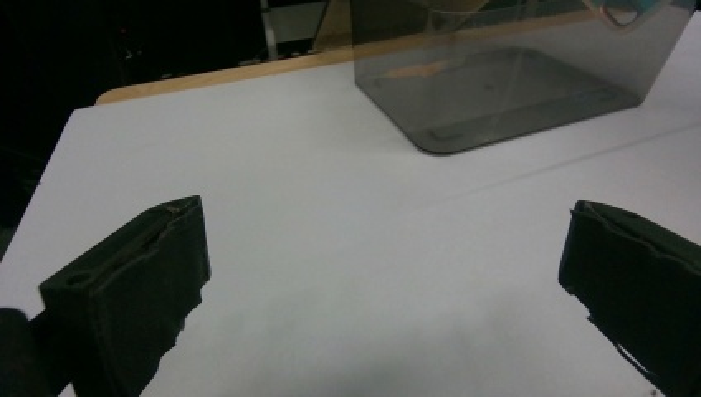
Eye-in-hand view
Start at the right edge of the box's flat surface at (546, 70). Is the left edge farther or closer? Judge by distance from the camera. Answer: closer
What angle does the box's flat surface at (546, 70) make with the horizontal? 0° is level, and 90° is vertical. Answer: 90°
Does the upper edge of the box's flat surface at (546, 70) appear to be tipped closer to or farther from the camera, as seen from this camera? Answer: closer
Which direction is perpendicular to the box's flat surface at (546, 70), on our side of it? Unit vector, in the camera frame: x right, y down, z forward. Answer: x=0.34, y=0.61, z=-0.72
